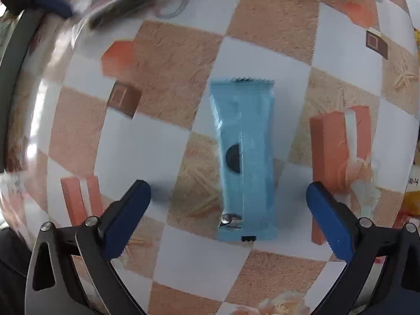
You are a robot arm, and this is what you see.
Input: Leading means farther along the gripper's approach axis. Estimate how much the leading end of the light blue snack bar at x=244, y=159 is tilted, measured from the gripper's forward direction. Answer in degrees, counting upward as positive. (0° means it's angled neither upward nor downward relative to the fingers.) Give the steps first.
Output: Ends: upper x=237, y=78; lower x=250, y=240
Axis, lower to upper (right, down, forward): (-0.09, -0.99, -0.10)
Fingers: (0.09, -0.40, 0.91)
Result: 72
